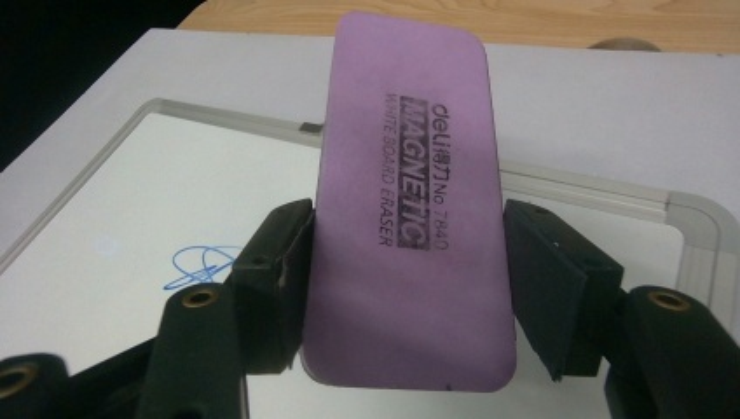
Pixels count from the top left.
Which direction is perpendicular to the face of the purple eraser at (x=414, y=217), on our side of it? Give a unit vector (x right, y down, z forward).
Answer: (0.09, -0.33, -0.94)
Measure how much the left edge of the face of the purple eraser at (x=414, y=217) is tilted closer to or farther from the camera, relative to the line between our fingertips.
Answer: closer to the camera by 5°
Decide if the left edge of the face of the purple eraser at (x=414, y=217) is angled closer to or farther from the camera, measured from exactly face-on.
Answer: closer to the camera
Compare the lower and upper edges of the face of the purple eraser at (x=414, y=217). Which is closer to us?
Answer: the lower edge
